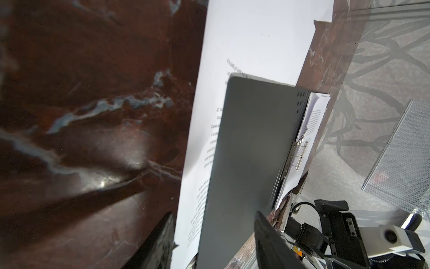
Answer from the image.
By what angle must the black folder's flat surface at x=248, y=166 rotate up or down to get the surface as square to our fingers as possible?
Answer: Turn it 3° up.
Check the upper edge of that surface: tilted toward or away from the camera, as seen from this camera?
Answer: Toward.
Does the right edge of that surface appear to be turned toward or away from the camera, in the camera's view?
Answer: Away.
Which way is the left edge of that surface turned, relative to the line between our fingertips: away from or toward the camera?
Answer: Toward.
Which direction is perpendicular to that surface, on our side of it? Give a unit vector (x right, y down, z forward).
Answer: [0.71, 0.35, -0.61]
